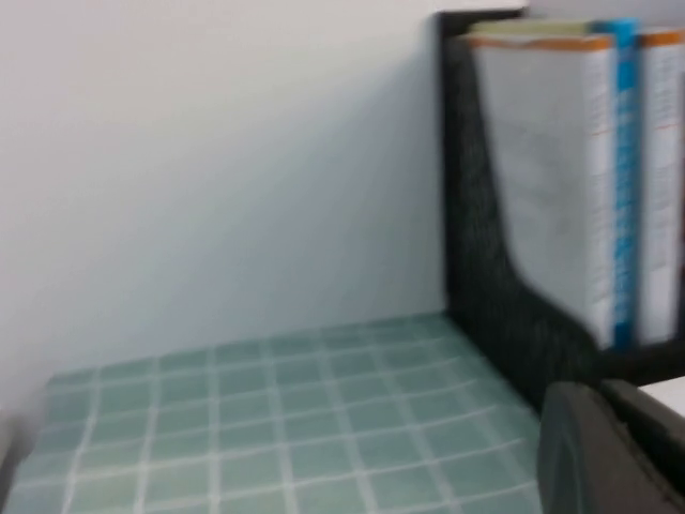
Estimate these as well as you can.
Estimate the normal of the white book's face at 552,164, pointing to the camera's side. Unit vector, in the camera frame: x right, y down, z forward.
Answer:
[-0.96, 0.22, -0.18]
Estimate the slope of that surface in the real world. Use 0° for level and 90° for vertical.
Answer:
86 degrees
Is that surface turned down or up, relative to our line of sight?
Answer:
down
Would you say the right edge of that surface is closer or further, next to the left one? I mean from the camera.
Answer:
closer
